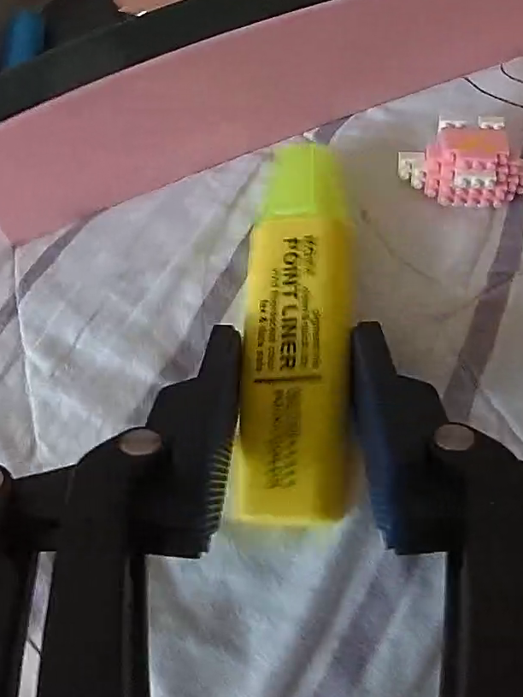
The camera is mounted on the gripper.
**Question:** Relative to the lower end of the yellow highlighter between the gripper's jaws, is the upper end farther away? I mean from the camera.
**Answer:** Yes.

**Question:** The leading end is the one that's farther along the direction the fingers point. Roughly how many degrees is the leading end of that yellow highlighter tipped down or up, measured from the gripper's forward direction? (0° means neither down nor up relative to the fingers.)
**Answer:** 39° up.

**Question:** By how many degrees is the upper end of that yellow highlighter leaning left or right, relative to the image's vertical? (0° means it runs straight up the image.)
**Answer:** 3° right.

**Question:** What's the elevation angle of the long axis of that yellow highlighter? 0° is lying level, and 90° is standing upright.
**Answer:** 5°.

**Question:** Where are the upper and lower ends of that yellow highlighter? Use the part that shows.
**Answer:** (306, 142) and (285, 525)

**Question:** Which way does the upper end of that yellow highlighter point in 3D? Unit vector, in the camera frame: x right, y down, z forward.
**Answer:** (0.08, -0.94, 0.34)

